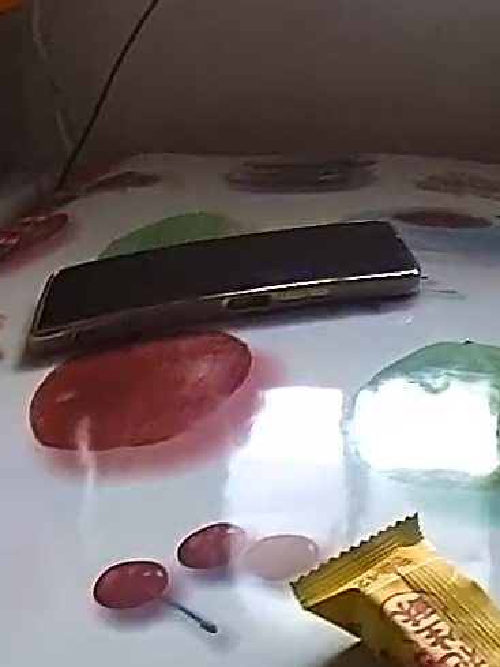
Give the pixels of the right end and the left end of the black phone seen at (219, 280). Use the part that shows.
(419, 255) and (23, 326)

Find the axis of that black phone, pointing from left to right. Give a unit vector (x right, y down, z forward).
(0.99, -0.13, 0.07)

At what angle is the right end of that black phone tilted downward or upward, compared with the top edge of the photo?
10 deg up

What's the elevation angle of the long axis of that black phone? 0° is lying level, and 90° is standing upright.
1 deg

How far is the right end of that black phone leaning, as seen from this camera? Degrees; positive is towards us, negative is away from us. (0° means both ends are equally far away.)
-2

